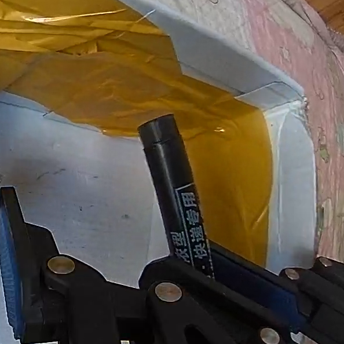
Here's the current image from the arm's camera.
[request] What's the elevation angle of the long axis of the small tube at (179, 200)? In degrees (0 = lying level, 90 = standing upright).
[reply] 6°
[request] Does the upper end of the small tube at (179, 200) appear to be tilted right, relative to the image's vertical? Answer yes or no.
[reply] No
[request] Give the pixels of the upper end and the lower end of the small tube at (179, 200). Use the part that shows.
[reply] (153, 119) and (197, 283)
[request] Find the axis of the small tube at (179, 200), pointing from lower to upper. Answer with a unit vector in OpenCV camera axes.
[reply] [-0.32, -0.95, -0.04]
